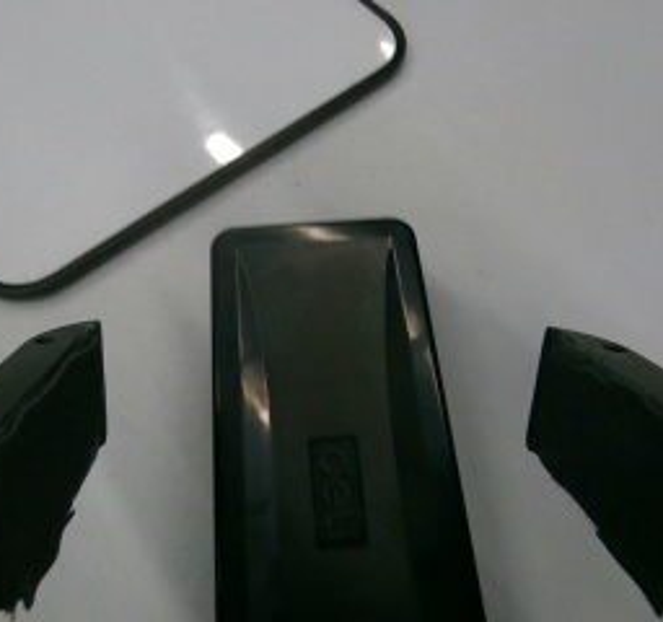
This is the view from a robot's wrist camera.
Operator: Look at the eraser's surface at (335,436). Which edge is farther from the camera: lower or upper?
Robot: Upper
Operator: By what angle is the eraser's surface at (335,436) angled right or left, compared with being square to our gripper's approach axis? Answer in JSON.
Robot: {"direction": "left", "degrees": 3}
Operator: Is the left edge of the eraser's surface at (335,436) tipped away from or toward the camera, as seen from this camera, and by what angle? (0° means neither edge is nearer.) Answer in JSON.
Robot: {"direction": "toward", "degrees": 5}
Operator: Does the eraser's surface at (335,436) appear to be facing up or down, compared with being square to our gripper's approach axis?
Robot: Up
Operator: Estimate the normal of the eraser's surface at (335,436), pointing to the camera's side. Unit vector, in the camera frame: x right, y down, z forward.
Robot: [0.08, -0.40, -0.91]
